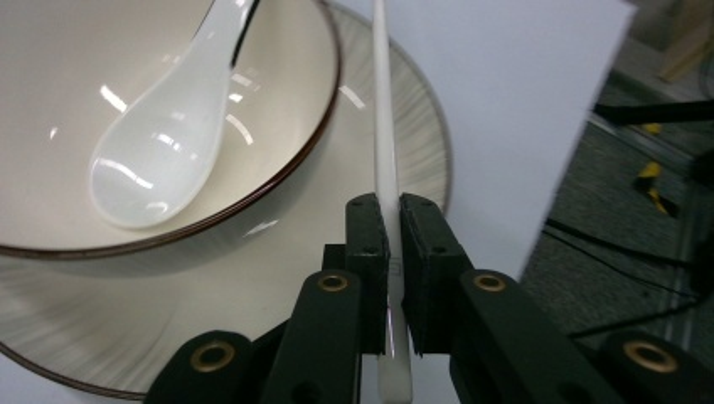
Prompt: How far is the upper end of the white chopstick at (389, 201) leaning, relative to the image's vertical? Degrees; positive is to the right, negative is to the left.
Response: -4

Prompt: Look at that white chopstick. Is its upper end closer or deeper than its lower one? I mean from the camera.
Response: deeper

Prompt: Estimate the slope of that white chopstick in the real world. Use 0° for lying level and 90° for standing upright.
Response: 3°

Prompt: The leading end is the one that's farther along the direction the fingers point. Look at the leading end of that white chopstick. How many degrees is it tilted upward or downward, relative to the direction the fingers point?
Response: 44° up

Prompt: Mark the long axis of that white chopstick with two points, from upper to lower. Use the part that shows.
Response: (375, 0) and (402, 403)

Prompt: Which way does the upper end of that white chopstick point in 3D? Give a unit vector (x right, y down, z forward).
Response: x=-0.02, y=-0.88, z=0.47

